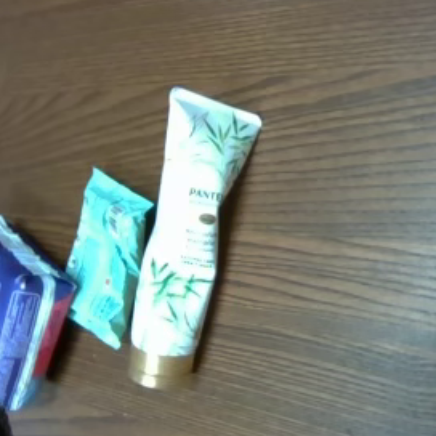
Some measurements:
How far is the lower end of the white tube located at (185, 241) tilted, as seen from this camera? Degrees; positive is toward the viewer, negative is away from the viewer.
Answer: -5
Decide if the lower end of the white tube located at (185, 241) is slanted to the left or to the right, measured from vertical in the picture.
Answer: Left
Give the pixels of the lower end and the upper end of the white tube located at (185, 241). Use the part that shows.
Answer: (152, 387) and (217, 97)
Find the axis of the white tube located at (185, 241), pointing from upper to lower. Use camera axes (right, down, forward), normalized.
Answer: x=-0.22, y=0.98, z=0.02
